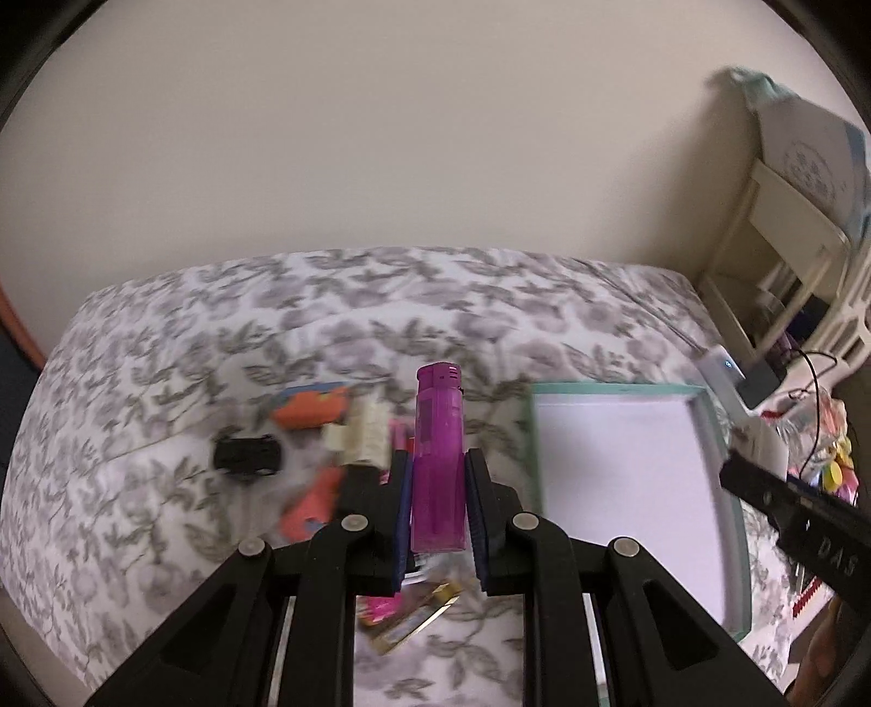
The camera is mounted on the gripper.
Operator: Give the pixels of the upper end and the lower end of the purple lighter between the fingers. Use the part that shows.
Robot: (438, 362) and (436, 552)
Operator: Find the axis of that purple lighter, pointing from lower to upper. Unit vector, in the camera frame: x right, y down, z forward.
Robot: (0.01, -0.80, 0.60)
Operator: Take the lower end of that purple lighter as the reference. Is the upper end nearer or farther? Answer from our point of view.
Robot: Farther
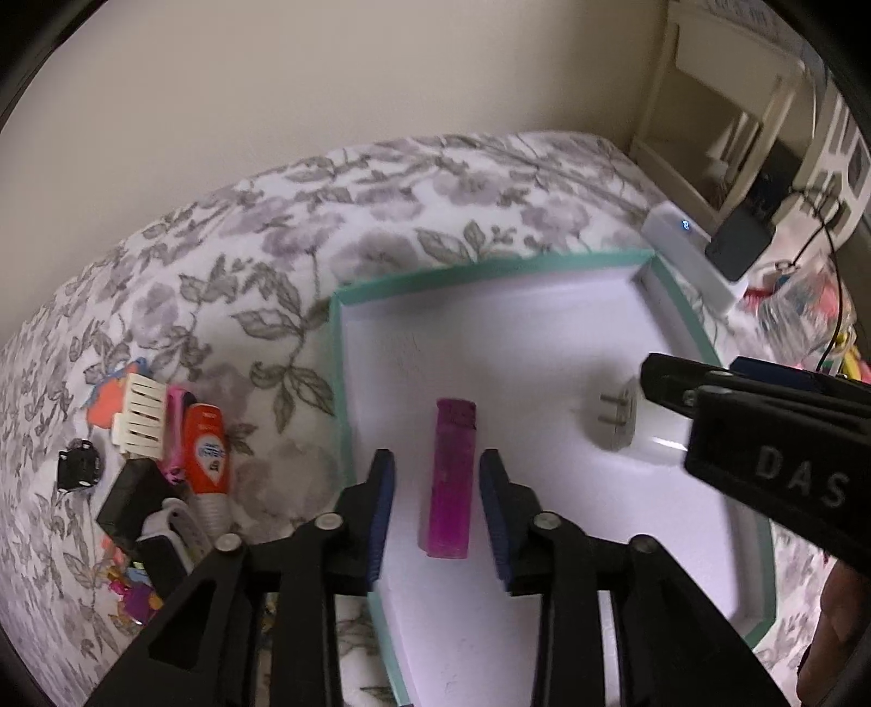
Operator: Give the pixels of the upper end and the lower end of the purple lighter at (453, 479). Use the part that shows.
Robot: (457, 399) and (448, 558)
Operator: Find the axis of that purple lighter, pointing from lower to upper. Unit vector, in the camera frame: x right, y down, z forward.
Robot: (0.07, -0.88, 0.46)
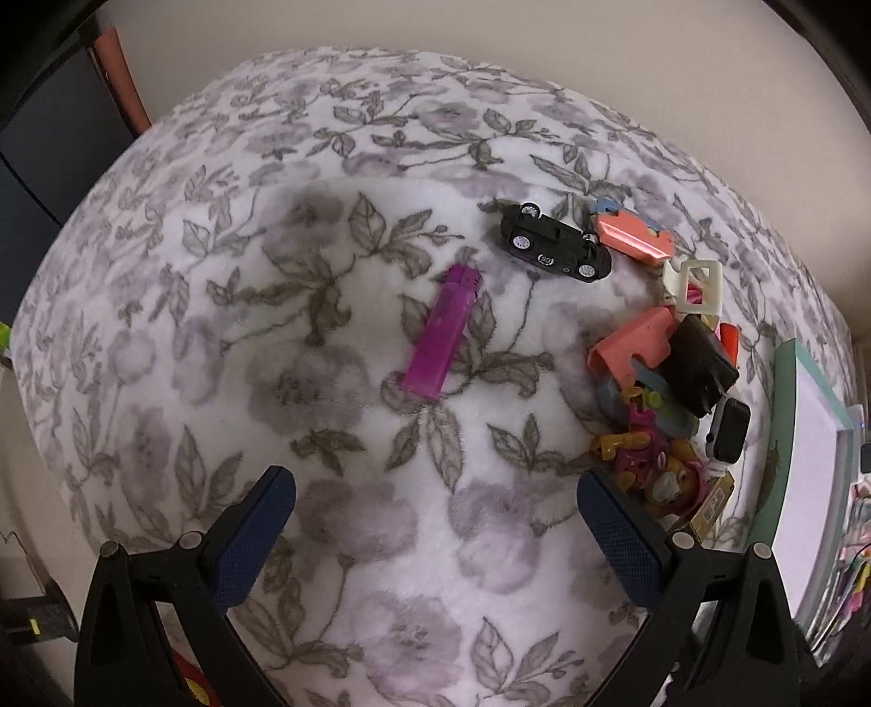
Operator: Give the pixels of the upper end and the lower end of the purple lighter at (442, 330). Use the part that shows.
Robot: (467, 266) and (417, 395)
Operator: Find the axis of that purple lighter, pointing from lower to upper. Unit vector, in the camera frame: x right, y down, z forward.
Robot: (0.34, -0.89, 0.32)
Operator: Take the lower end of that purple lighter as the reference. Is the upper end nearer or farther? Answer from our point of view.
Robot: Farther
